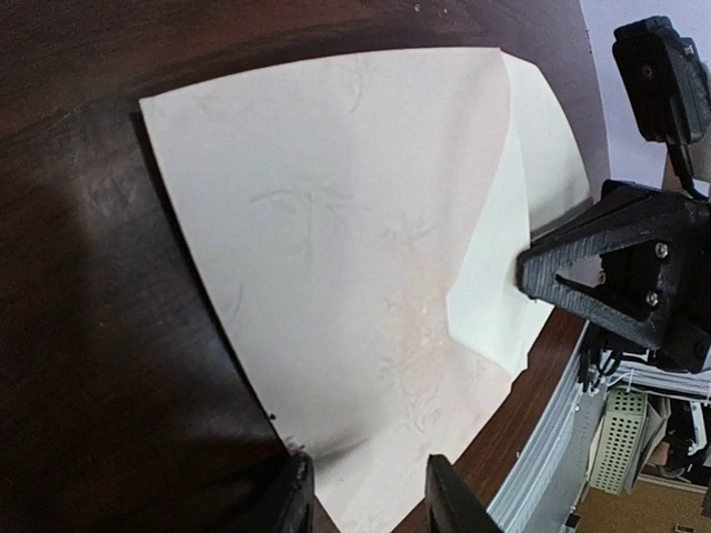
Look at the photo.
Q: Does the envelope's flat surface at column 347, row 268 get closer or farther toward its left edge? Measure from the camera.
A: closer
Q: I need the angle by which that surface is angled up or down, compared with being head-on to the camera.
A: down by 7°
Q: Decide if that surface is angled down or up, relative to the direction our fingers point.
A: up
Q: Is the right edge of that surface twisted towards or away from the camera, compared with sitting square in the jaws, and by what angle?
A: away by 43°
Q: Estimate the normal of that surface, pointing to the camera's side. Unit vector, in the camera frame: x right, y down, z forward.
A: x=0.66, y=0.09, z=-0.75
